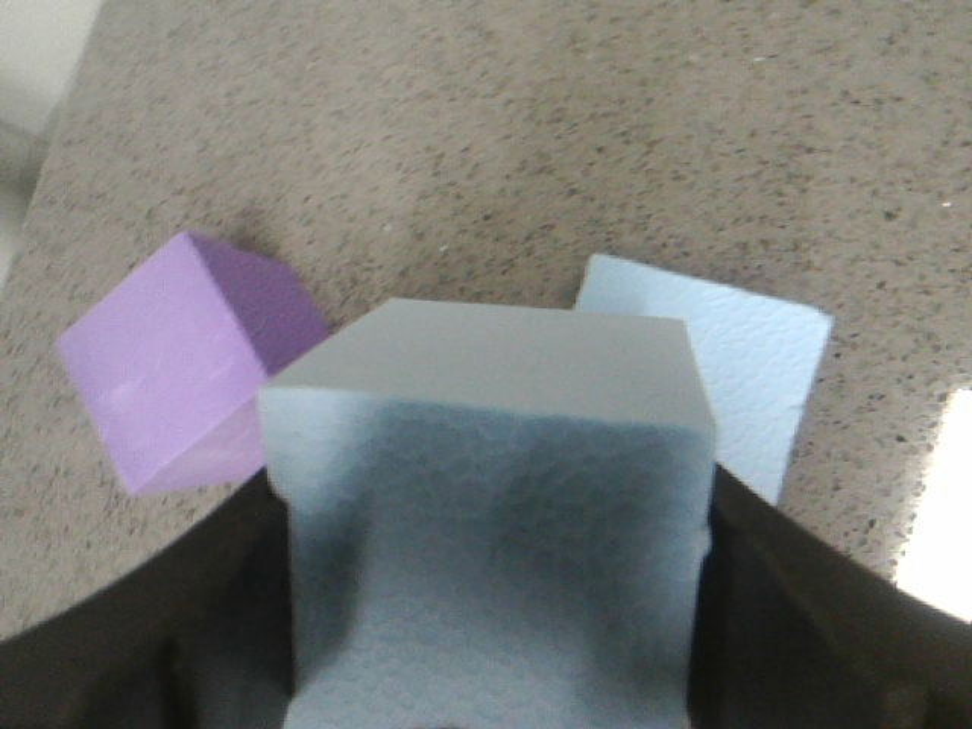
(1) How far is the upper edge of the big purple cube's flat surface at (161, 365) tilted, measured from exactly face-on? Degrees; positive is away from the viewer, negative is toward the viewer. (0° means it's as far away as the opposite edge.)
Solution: 6
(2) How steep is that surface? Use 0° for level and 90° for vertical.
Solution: 1 degree
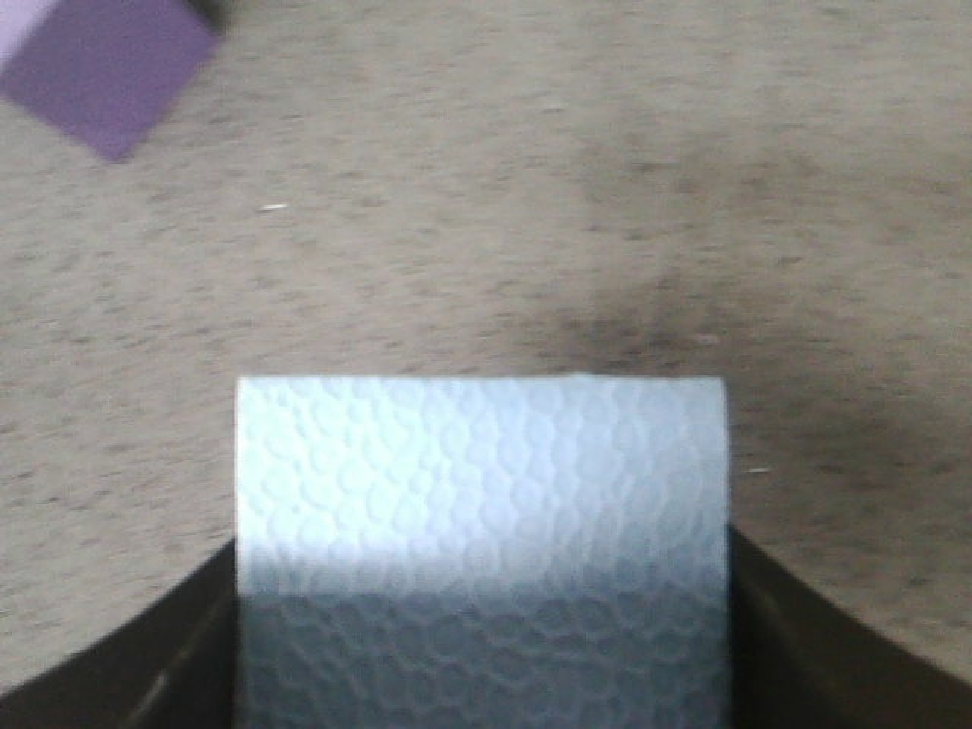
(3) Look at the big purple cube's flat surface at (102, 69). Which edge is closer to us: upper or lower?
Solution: Upper
